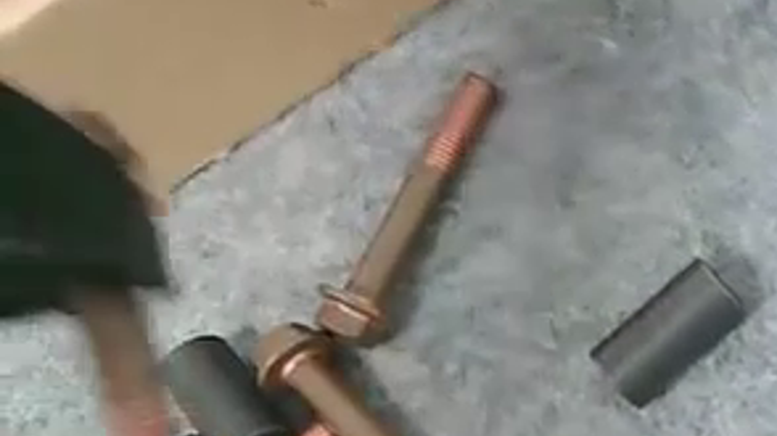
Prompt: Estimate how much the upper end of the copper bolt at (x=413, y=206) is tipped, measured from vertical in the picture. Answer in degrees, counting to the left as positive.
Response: -30

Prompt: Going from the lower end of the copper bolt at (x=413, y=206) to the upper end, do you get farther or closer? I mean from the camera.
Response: farther

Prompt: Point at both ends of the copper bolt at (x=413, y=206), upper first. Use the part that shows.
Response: (x=486, y=78) and (x=339, y=336)

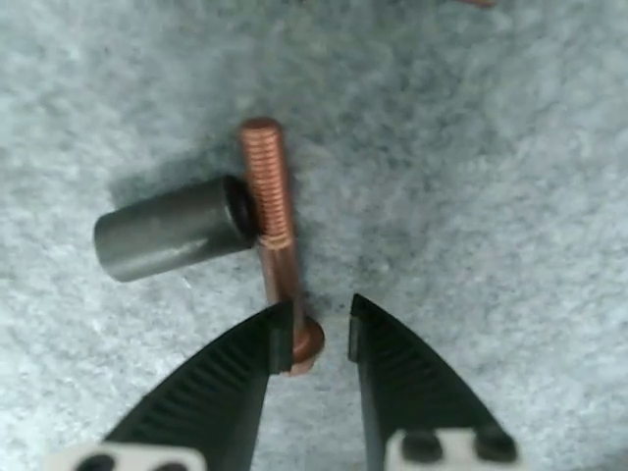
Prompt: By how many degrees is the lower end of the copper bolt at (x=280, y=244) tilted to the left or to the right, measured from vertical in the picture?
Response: right by 13 degrees

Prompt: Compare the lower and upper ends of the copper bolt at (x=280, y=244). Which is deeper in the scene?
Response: lower

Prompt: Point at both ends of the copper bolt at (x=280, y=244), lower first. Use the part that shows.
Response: (x=309, y=371) and (x=251, y=118)

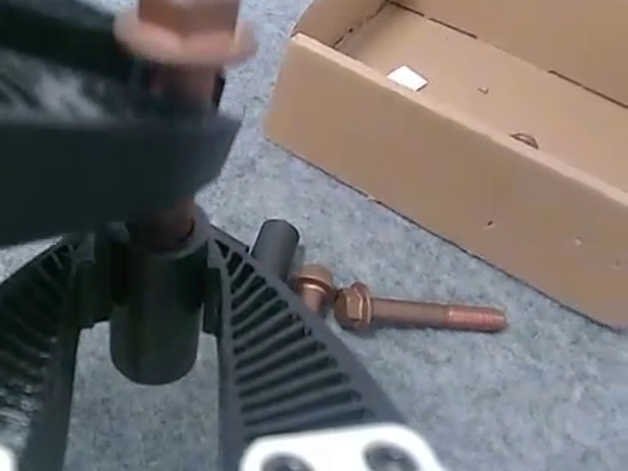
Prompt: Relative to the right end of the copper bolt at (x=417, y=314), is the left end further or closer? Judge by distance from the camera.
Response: closer

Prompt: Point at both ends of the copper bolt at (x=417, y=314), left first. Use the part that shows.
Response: (x=334, y=306) and (x=506, y=322)

